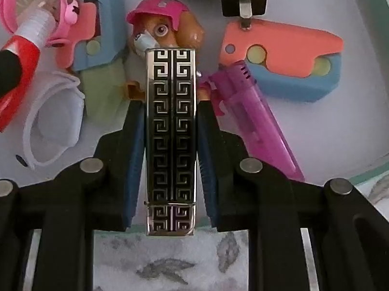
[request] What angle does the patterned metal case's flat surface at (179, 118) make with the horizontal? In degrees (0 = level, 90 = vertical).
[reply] 10 degrees
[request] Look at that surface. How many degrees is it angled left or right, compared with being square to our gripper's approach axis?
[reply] 4 degrees left
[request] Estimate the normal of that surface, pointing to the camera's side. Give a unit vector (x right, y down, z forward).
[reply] [0.04, 0.07, -1.00]
